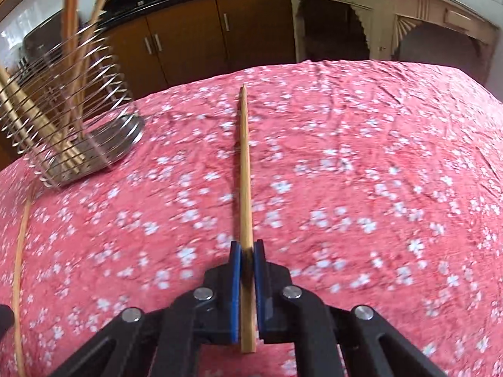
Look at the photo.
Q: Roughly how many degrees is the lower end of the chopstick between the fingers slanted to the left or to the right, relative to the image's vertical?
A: 1° to the right
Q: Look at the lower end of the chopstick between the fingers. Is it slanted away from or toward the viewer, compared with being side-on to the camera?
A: toward the viewer
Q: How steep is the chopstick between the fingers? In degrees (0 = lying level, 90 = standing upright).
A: 0°
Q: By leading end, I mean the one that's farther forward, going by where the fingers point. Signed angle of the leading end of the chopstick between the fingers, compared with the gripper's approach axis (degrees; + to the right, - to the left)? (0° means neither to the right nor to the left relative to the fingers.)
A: -2
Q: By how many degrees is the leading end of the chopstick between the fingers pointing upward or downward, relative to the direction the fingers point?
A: 36° upward
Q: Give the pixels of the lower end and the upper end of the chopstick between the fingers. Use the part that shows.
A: [249, 352] and [243, 84]
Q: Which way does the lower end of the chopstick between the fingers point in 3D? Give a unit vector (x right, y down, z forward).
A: x=0.03, y=0.77, z=-0.64
